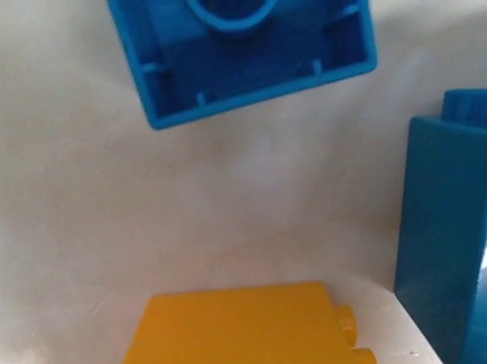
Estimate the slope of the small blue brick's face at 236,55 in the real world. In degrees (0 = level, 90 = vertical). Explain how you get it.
Normal (right, down, forward): (0.01, 0.21, -0.98)
Up: (0.00, 0.21, -0.98)
Result: 1°.

